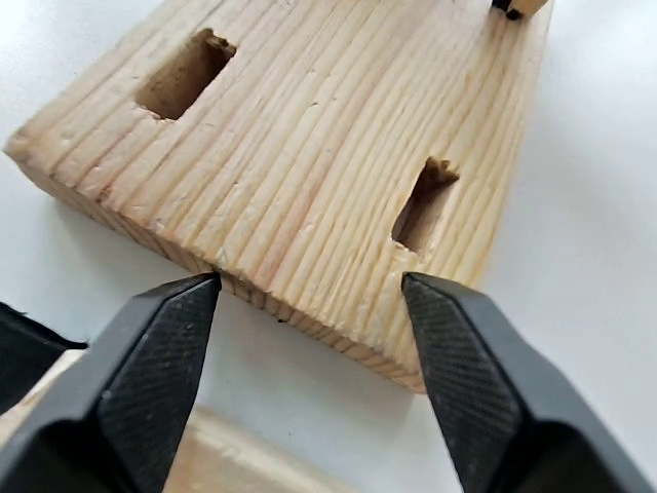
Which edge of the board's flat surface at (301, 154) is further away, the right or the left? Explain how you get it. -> Normal (right, down, forward): [0.25, -0.33, -0.91]
Result: the right edge
